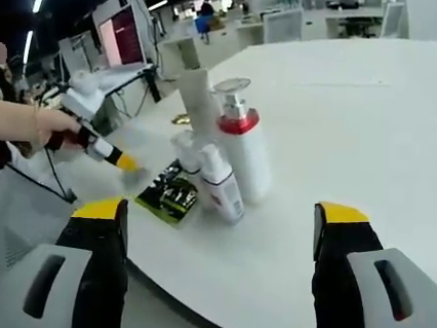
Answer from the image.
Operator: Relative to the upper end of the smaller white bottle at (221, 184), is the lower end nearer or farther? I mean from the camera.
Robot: farther
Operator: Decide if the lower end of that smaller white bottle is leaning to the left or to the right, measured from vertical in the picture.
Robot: right
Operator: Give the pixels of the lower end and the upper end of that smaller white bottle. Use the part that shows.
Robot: (235, 223) and (206, 145)
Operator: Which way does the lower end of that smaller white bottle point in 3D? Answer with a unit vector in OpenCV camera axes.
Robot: [0.28, 0.81, 0.51]
